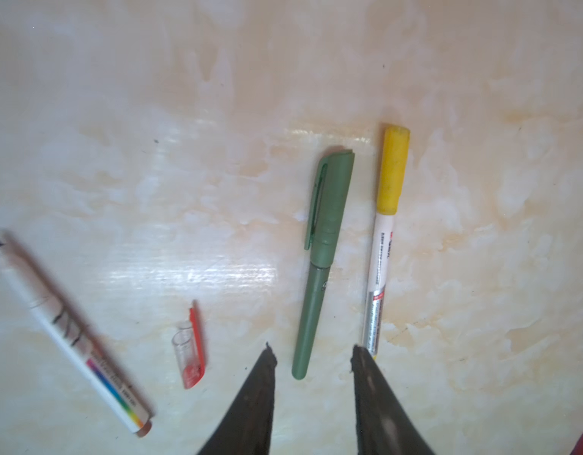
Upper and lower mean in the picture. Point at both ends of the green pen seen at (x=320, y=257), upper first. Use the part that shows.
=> (x=337, y=147) and (x=300, y=380)
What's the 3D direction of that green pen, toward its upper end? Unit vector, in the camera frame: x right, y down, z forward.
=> (0.11, -0.92, -0.38)
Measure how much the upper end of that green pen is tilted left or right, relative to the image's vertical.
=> 9 degrees right
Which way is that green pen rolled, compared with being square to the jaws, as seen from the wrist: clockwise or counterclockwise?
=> clockwise
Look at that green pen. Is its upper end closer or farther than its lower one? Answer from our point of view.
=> closer
